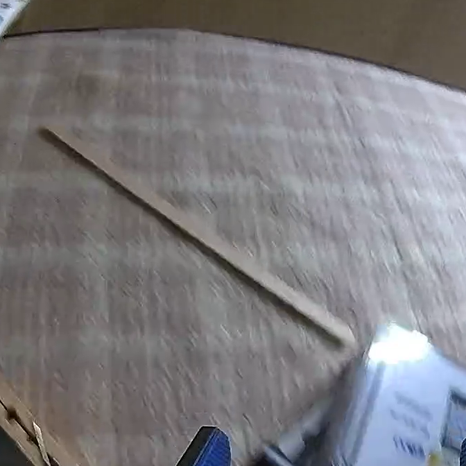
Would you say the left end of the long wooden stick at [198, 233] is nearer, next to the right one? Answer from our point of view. No.
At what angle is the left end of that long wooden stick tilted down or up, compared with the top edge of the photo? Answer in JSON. {"direction": "up", "degrees": 35}
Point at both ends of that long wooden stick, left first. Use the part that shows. [47, 124] and [354, 343]
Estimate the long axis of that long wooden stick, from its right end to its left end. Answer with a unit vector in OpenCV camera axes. x=-0.80, y=-0.57, z=0.18
